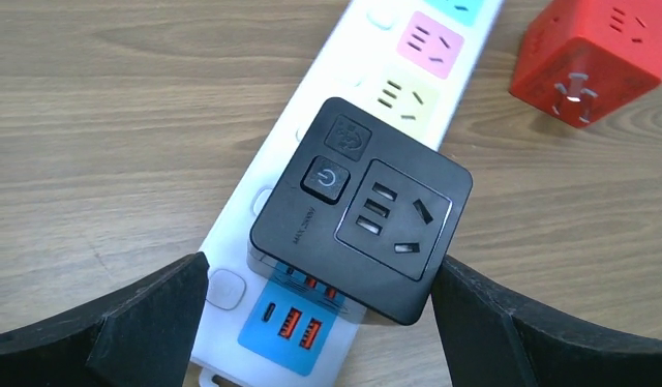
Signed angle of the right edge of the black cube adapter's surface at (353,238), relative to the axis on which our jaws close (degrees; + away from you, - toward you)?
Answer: 9
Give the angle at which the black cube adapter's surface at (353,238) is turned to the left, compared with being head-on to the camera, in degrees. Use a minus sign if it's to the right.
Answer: -12
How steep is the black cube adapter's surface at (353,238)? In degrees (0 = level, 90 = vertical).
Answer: 4 deg
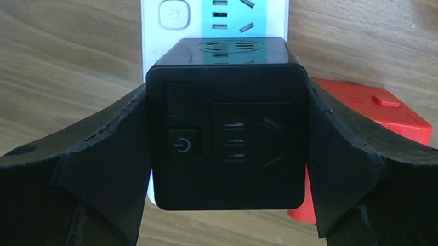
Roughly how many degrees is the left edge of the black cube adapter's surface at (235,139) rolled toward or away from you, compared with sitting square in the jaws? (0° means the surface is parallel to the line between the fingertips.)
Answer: 0 deg
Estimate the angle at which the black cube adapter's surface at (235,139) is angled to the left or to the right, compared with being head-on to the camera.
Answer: left by 2 deg
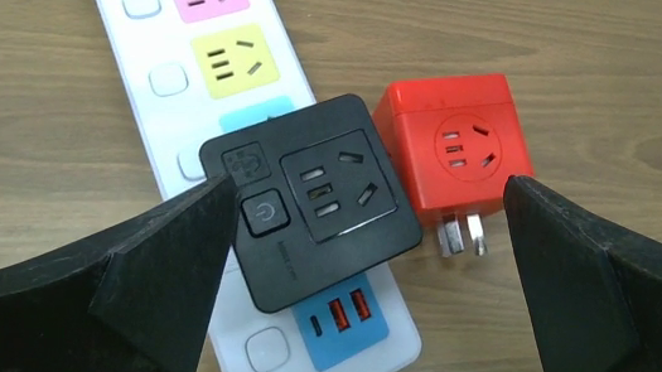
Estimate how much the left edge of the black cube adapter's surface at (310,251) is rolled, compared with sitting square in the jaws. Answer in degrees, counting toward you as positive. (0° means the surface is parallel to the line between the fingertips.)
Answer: 14
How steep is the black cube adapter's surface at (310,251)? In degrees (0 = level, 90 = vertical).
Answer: 1 deg
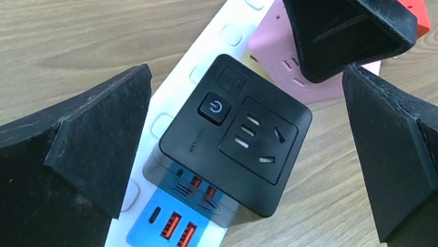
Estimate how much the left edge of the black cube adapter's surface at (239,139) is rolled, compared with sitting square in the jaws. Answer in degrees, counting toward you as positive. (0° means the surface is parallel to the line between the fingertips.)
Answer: 21
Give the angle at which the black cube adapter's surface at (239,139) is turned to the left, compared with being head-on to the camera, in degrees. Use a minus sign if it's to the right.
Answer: -18
